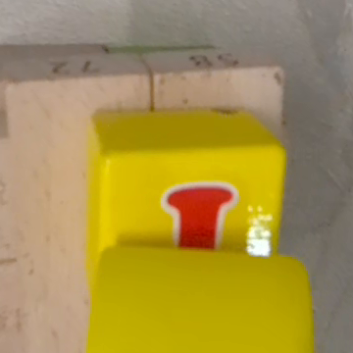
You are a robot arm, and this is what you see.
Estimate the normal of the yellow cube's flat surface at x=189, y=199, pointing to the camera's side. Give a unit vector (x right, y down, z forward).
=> x=0.24, y=0.39, z=-0.89
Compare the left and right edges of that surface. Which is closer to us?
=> the left edge
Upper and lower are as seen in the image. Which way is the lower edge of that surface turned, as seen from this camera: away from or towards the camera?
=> away from the camera
